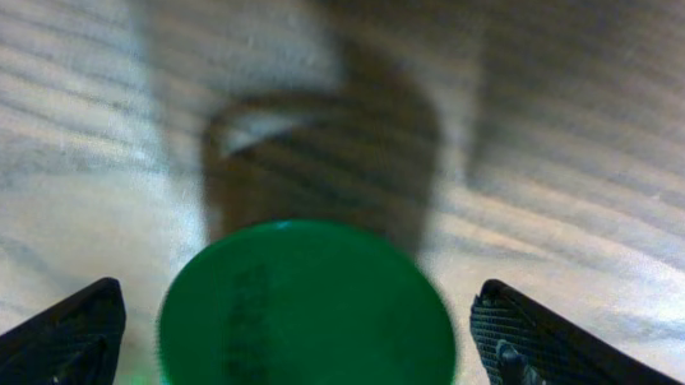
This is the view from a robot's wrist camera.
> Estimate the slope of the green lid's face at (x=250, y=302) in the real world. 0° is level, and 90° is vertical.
53 degrees.
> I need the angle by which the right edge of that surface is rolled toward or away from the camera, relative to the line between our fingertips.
Toward by 7 degrees.
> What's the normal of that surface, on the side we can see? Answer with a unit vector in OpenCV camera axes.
x=-0.01, y=-0.34, z=-0.94
